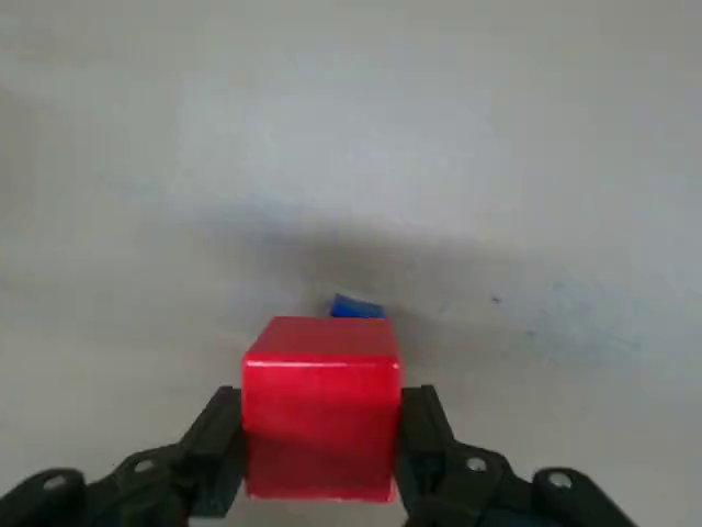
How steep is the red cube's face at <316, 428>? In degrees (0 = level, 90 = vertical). 3 degrees
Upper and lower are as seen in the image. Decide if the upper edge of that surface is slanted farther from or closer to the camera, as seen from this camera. closer
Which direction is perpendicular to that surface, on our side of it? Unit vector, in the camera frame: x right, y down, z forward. (0.00, 0.08, -1.00)
